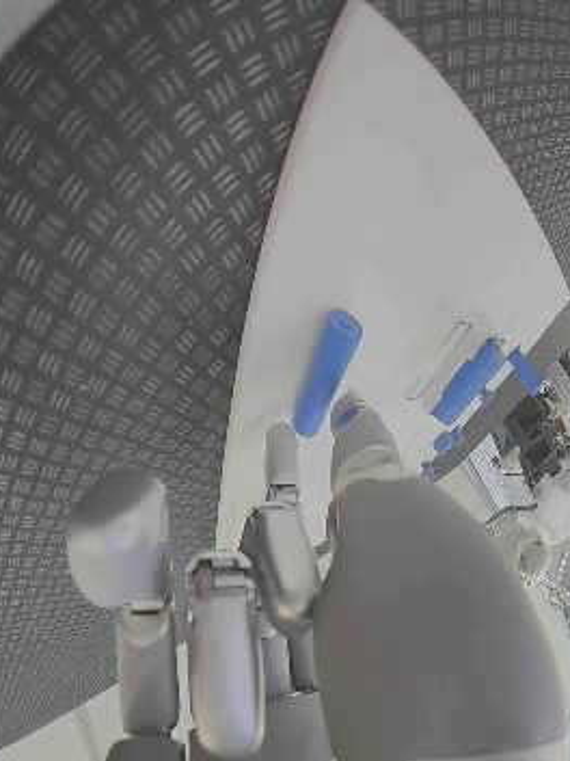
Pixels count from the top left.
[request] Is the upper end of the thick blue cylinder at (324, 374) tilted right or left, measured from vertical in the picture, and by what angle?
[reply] 22 degrees right
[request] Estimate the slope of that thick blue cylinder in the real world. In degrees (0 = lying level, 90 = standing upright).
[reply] 0 degrees
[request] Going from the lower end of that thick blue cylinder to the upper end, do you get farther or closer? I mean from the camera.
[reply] closer
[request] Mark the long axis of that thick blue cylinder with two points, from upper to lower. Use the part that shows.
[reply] (349, 315) and (301, 432)
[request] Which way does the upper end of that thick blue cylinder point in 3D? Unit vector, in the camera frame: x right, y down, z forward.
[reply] (0.28, -0.74, -0.61)
